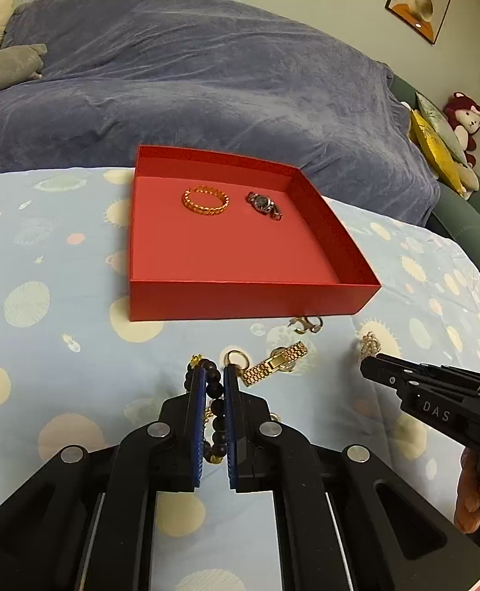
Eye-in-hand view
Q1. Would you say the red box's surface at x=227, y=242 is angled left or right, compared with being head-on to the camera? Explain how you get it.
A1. Normal (right, down, forward): [0.30, -0.60, -0.74]
Result: right

